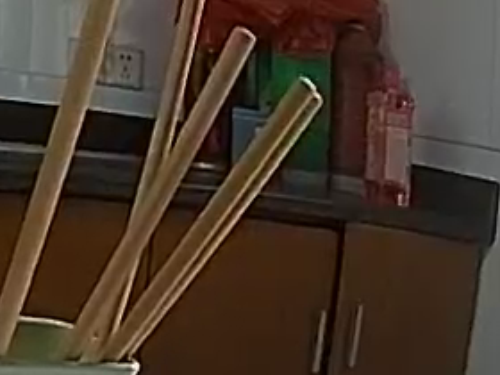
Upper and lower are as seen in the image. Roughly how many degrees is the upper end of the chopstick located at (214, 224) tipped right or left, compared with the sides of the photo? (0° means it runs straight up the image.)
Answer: right by 36 degrees
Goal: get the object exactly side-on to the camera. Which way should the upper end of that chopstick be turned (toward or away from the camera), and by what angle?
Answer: turn it away from the camera by 8 degrees
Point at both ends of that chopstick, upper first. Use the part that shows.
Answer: (312, 84) and (111, 362)
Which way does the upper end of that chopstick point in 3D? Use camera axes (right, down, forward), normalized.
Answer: x=0.61, y=-0.79, z=-0.08
